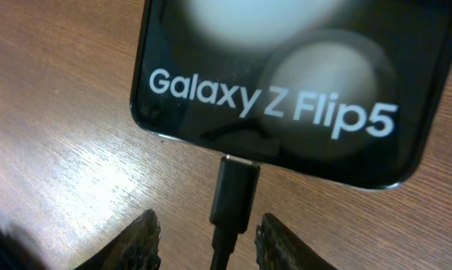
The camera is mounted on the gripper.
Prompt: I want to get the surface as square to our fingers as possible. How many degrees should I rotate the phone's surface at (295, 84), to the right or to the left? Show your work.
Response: Normal (right, down, forward): [-0.27, 0.04, -0.96]
Fingers: [-0.05, -0.42, 0.91]
Result: turn it 20° right

